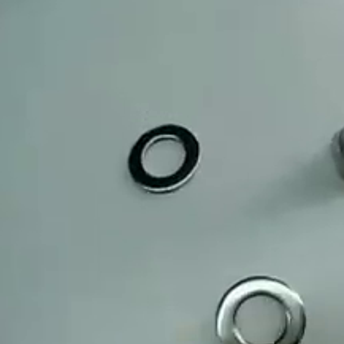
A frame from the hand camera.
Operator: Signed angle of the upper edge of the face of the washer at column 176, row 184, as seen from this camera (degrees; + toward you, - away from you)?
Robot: -24
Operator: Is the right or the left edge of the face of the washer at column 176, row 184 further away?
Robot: The left edge
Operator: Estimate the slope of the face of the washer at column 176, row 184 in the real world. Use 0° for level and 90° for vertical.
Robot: 1°
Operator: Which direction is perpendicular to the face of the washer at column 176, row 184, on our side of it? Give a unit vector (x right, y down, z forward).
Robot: [-0.22, -0.43, -0.87]
